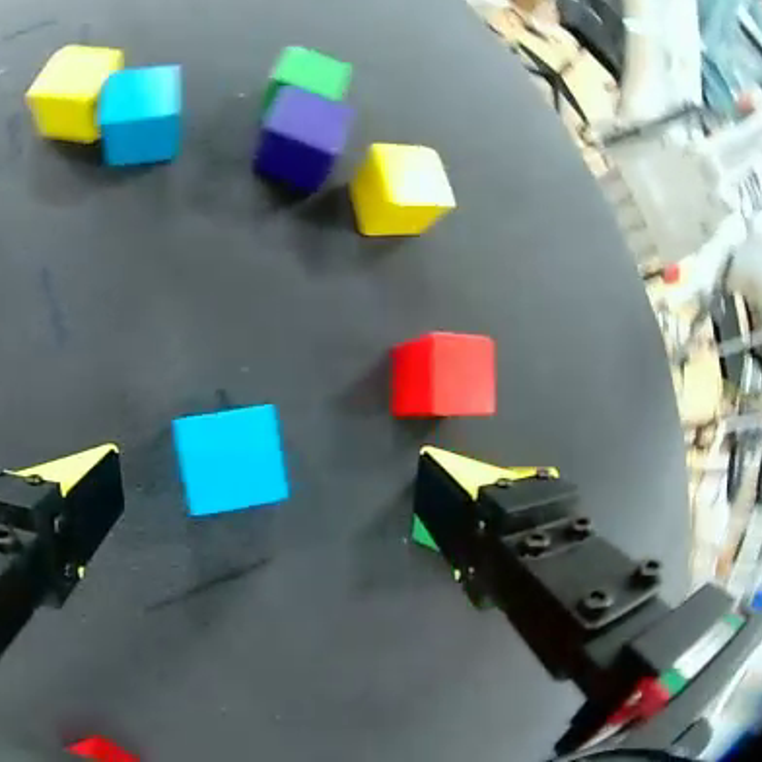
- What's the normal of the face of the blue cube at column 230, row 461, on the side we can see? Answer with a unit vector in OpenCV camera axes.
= x=0.44, y=-0.10, z=-0.89
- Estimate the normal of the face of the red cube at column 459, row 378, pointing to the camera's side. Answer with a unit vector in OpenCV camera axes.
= x=0.44, y=-0.09, z=-0.89
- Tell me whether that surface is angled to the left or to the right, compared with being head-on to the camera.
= Right.
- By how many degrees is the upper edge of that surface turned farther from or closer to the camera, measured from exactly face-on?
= 7 degrees farther.
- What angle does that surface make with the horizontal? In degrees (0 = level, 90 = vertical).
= 1 degree.
